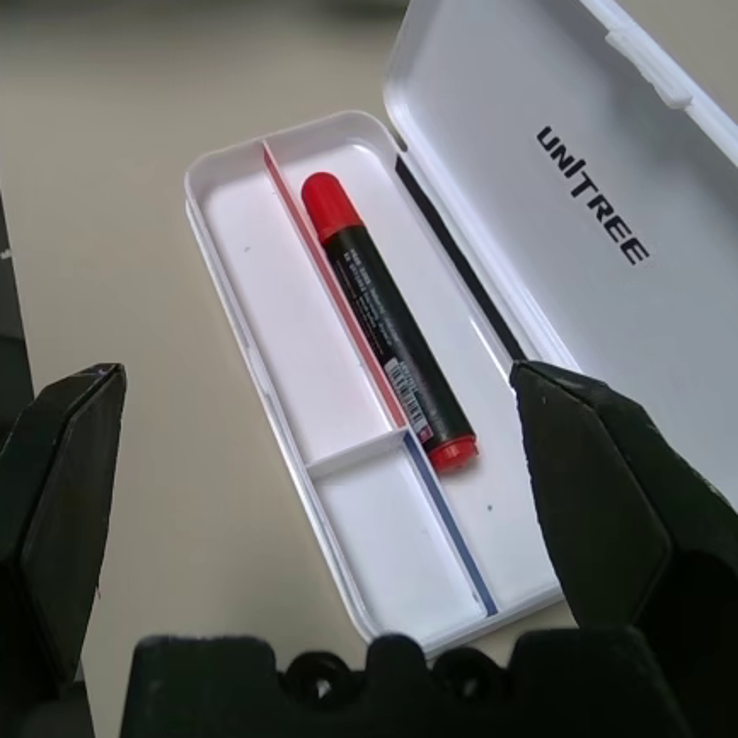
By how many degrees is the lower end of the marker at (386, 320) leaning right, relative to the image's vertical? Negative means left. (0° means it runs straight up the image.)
27
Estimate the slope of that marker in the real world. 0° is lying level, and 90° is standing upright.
0°
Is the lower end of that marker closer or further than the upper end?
Closer
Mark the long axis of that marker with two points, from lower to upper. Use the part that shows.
(461, 466) and (311, 176)
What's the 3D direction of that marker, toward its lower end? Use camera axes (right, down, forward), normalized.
[0.40, 0.84, -0.37]
